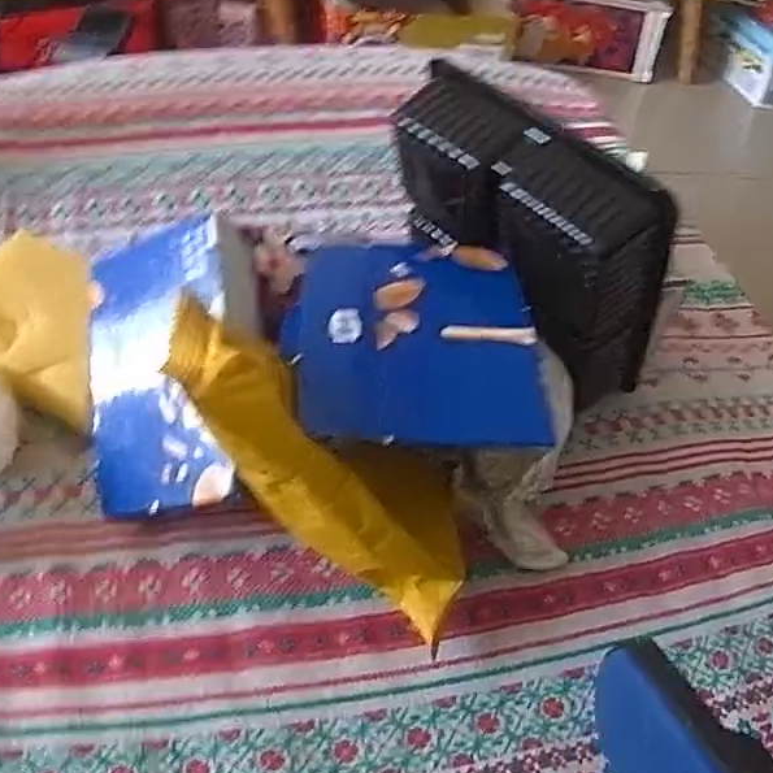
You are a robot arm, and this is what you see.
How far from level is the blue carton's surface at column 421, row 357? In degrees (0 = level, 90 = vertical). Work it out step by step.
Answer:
Normal (right, down, forward): x=0.09, y=-0.70, z=-0.71
Up: x=0.13, y=-0.68, z=-0.73
Result: 3°
